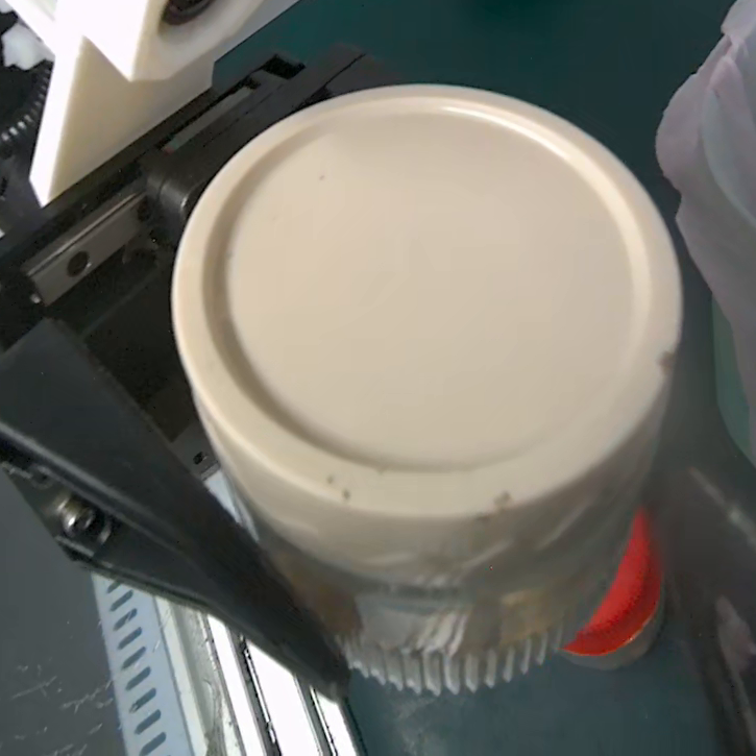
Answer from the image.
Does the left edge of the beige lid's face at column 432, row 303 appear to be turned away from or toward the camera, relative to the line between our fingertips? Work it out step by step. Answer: Normal (right, down, forward): [-0.08, -0.31, -0.95]
Line between the fingertips: [1.00, -0.01, 0.09]
Result: Away
